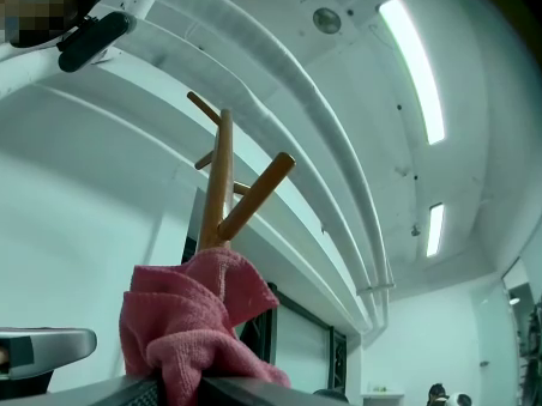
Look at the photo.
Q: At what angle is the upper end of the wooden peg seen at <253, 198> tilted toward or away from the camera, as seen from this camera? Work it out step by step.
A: Ends: upper <290, 156>; lower <219, 237>
Axis, lower to upper (right, down, forward): x=0.66, y=-0.74, z=0.08
Result: away from the camera by 2 deg
